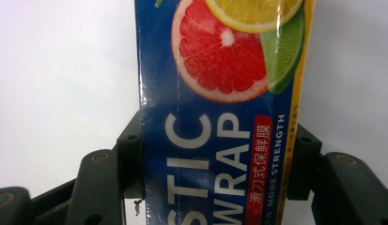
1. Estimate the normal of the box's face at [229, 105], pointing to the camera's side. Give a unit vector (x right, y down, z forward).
[-0.11, 0.24, -0.96]
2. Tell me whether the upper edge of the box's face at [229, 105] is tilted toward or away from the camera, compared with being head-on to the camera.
toward the camera
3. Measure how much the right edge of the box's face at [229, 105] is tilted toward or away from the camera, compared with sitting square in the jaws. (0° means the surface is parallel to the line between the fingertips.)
toward the camera by 8 degrees
